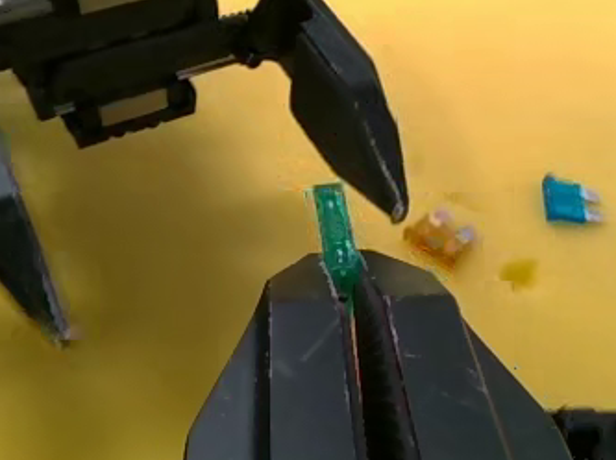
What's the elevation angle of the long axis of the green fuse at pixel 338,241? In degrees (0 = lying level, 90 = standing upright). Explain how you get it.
Ends: upper 325,184; lower 350,299
Axis, lower to upper (right, down, forward): [-0.16, -0.81, 0.56]
Up: [0.06, -0.67, -0.74]
Result: 7°
